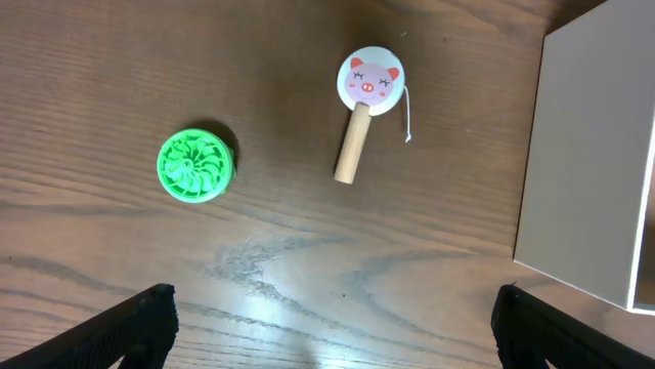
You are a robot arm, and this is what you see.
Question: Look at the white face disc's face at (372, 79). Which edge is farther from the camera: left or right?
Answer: Left

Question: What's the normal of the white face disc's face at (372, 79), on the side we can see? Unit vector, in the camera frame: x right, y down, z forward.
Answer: x=-0.28, y=0.00, z=-0.96

